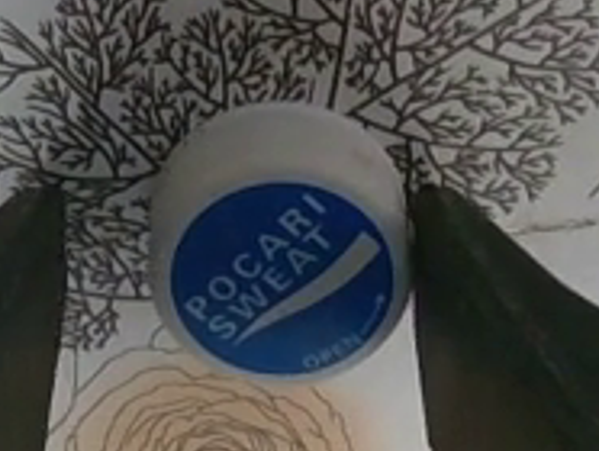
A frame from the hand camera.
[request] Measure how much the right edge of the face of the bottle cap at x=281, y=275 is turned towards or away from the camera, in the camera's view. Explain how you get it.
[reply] Normal (right, down, forward): [0.00, 0.43, -0.90]
Result: towards the camera by 1 degree
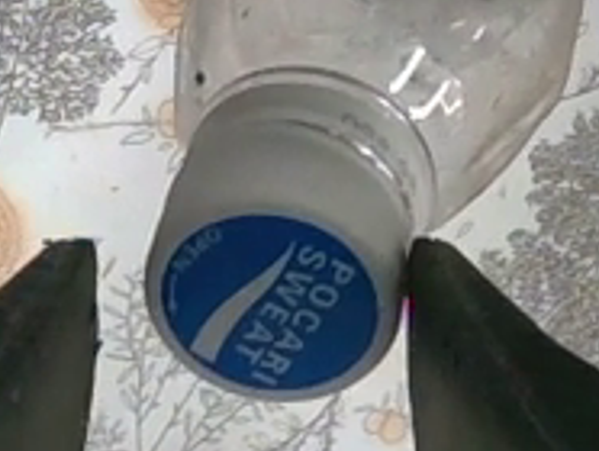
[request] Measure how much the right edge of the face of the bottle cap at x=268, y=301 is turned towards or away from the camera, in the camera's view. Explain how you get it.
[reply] Normal (right, down, forward): [-0.15, 0.50, -0.85]
Result: towards the camera by 12 degrees
